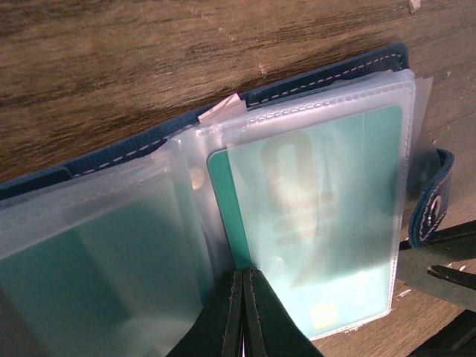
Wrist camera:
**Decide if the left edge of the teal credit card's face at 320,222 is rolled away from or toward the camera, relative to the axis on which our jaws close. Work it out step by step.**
Normal (right, down, forward): (0.24, 0.43, -0.87)
Line between the fingertips: (1.00, -0.01, -0.02)
Result: Toward the camera.

